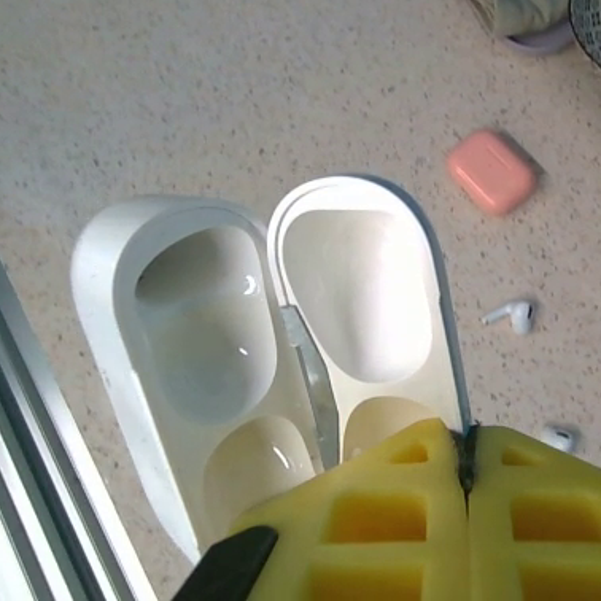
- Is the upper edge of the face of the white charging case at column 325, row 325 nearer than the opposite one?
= Yes.
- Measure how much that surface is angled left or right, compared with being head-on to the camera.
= Left by 26 degrees.
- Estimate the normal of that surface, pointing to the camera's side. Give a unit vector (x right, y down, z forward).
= [-0.42, 0.45, -0.79]
